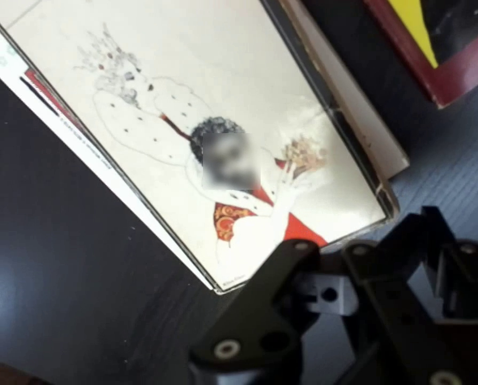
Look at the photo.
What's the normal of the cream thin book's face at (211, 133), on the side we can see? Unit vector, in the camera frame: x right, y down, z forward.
(-0.32, 0.40, -0.86)
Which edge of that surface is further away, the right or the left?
Left
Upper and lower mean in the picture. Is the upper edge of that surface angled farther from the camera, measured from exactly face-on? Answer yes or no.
No
